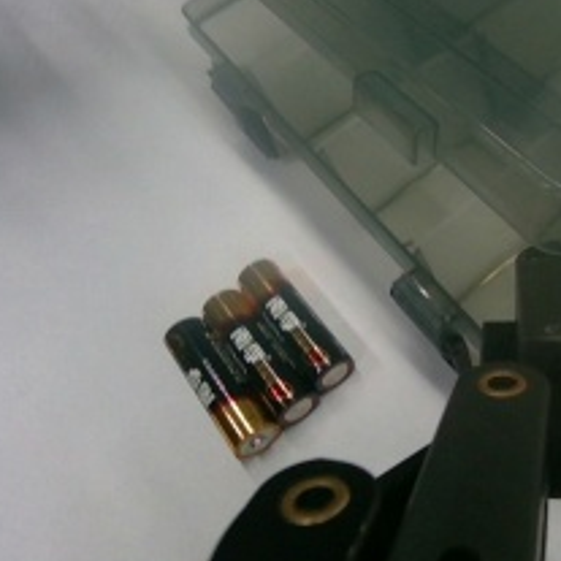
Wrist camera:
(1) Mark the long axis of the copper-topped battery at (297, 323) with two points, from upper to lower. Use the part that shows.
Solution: (250, 265) and (343, 380)
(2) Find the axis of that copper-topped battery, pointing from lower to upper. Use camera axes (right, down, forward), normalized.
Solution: [-0.49, -0.63, 0.60]
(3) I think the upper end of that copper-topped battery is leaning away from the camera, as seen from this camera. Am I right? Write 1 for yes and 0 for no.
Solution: 1
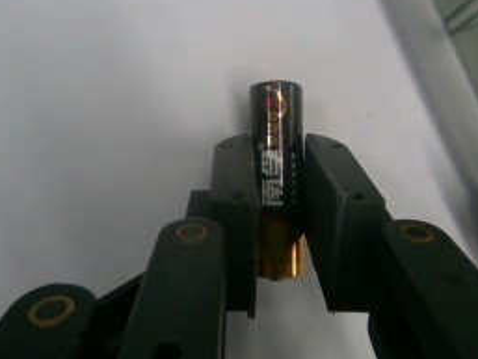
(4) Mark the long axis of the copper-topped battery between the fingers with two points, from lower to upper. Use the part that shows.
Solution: (283, 279) and (276, 82)
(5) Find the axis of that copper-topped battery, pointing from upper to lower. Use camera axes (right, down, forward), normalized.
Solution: [0.04, 1.00, 0.07]
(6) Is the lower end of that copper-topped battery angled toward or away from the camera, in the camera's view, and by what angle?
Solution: 4 degrees away
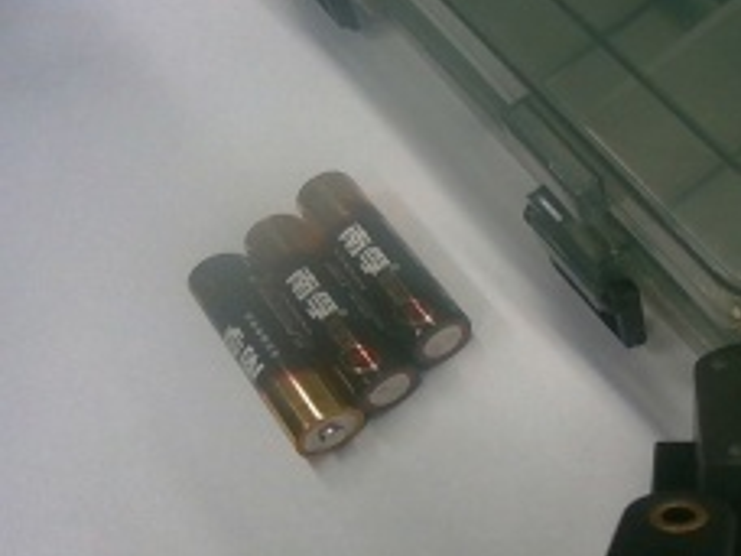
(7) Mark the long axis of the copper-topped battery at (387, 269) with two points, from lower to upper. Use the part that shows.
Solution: (455, 351) and (313, 178)
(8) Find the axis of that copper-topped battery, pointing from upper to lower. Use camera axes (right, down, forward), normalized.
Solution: [0.48, 0.65, -0.59]
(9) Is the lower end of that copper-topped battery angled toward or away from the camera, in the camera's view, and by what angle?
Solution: 37 degrees toward
